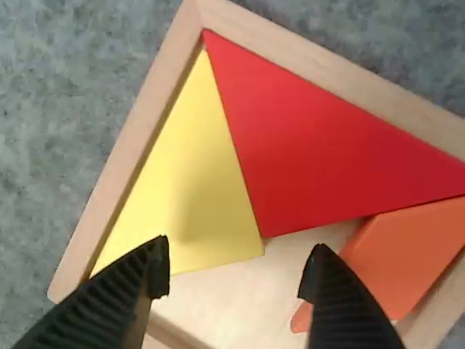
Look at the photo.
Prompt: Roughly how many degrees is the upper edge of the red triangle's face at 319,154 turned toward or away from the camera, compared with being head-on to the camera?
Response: 4 degrees toward.

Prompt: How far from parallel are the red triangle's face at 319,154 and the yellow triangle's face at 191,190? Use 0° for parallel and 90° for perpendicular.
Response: 0 degrees.

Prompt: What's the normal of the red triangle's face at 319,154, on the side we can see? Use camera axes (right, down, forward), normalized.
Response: [-0.17, 0.12, -0.98]

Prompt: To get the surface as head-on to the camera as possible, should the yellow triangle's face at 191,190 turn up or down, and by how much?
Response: Turn it 10 degrees up.

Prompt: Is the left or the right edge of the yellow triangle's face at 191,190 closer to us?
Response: Right.

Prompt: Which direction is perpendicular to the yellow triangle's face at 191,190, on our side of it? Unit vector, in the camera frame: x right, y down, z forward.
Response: [-0.16, 0.12, -0.98]

